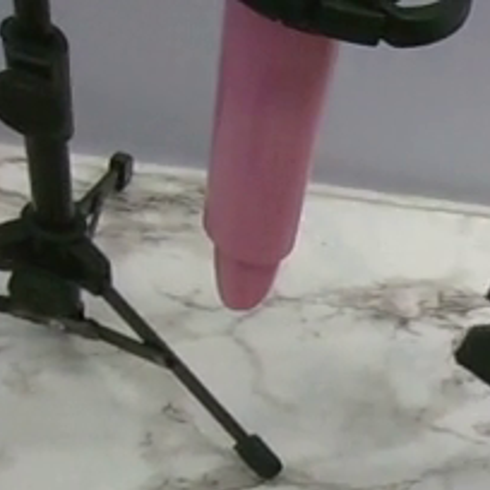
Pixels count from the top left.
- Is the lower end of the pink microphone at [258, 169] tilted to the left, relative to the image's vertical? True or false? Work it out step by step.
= Ends: lower [236, 309]; upper [280, 17]
Result: true
